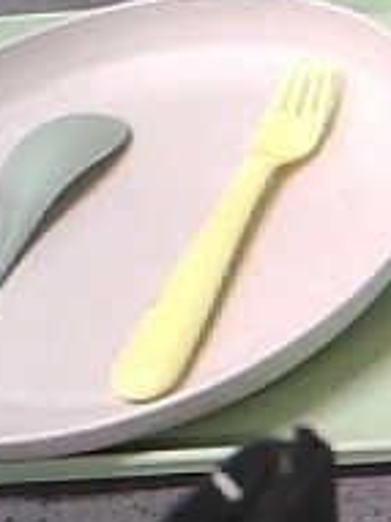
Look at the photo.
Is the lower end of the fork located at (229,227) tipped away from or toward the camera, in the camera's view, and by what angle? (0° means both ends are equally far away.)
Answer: 42 degrees toward.
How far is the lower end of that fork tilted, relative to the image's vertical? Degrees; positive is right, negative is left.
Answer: -31
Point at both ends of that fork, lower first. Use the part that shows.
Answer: (125,399) and (327,64)
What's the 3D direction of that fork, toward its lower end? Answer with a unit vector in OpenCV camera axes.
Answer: x=-0.38, y=0.67, z=-0.64
